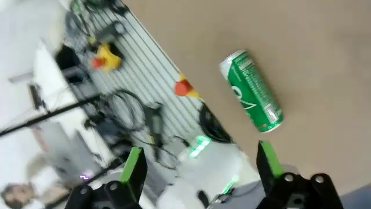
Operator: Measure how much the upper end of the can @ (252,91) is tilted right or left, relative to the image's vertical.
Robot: 31° left
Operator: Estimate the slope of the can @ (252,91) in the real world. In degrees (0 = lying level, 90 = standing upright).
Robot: 0°
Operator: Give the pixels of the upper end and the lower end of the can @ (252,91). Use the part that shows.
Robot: (230,55) and (274,129)
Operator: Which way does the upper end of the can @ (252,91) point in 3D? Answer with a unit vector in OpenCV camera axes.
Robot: x=-0.54, y=-0.84, z=-0.06
